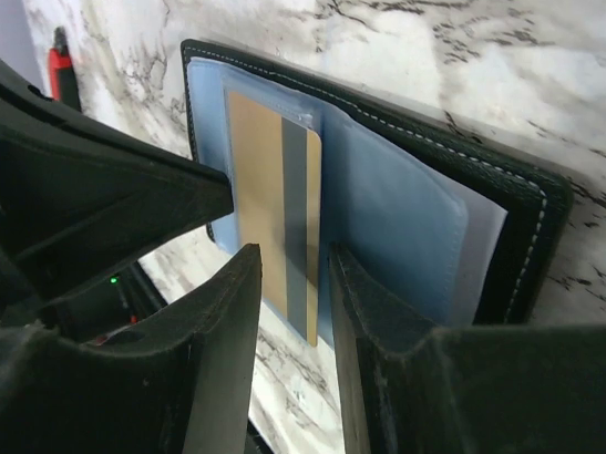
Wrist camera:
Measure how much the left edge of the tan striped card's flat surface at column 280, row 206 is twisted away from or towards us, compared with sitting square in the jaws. 49 degrees away from us.
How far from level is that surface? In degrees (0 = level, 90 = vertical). 1 degree.
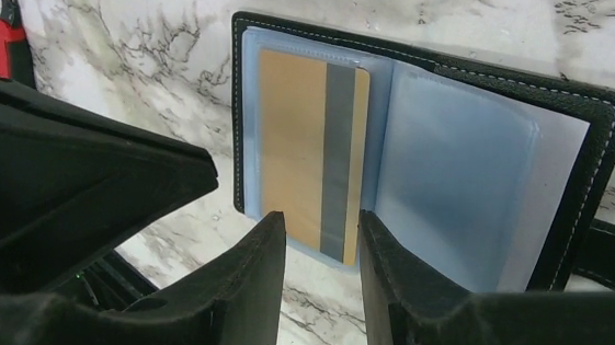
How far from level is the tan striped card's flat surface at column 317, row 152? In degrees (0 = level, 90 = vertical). 3 degrees.
